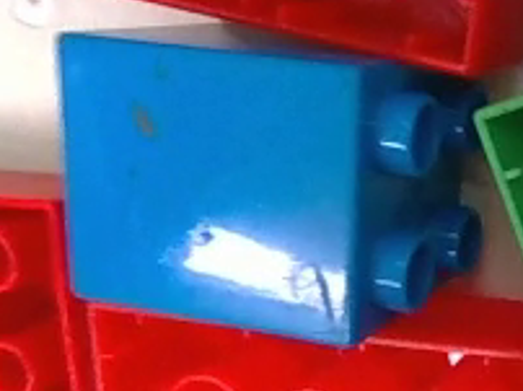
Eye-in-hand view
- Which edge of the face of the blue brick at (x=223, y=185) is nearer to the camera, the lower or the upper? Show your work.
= Normal (right, down, forward): (-0.54, 0.17, -0.83)
Result: Upper
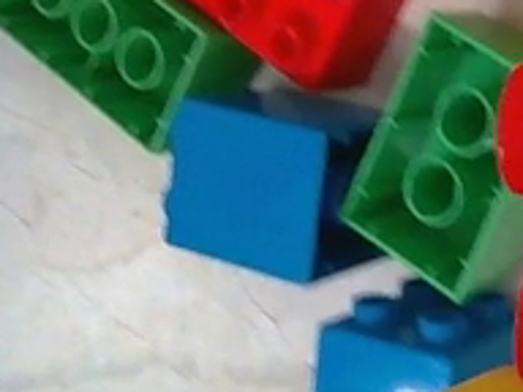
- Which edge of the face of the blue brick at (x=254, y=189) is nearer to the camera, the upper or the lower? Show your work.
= Normal (right, down, forward): (-0.67, 0.14, -0.73)
Result: Upper
